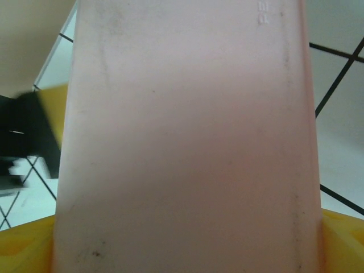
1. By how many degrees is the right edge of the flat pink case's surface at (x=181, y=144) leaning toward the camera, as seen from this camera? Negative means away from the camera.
3
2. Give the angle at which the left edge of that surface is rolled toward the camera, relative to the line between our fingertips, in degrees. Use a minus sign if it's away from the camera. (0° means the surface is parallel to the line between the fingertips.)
-2
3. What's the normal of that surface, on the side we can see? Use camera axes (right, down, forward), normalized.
[-0.05, -0.14, -0.99]
